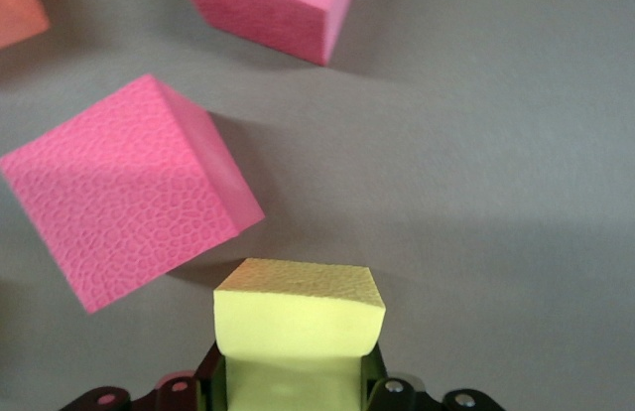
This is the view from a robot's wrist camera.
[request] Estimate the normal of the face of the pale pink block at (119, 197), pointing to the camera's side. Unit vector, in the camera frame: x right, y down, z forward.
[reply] (-0.01, 0.05, -1.00)
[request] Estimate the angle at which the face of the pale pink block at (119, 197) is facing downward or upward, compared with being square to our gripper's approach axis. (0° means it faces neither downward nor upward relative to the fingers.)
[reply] 0°
